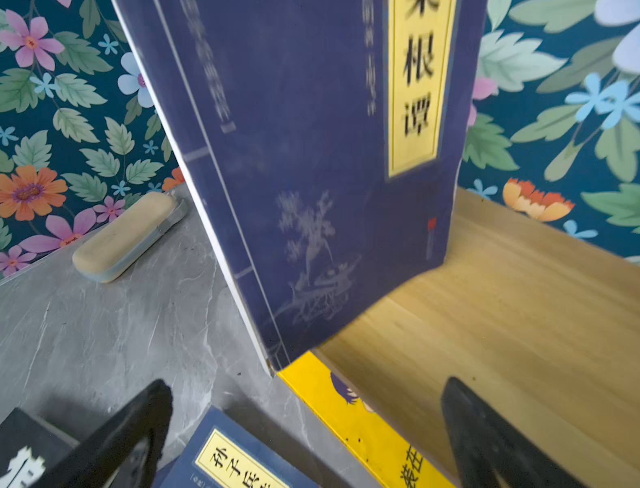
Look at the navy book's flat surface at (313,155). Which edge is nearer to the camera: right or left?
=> Left
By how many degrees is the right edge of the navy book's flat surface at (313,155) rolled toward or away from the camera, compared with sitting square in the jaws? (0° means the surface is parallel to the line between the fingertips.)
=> 27° away
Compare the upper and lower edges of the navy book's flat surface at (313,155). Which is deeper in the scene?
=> Lower
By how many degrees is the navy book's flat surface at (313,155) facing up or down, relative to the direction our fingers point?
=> 2° down
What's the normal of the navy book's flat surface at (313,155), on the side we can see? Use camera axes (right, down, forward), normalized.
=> [0.51, 0.45, -0.74]
